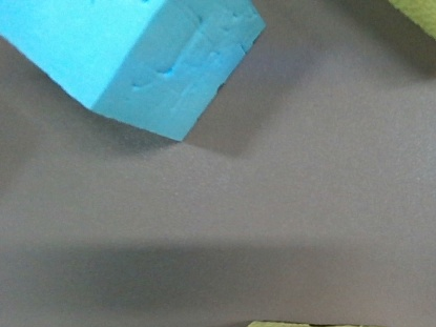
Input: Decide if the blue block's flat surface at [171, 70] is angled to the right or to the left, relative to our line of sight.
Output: Right
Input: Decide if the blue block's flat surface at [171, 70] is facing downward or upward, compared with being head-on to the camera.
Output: Down
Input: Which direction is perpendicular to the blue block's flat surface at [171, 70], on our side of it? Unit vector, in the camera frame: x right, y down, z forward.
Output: x=0.71, y=0.60, z=-0.35
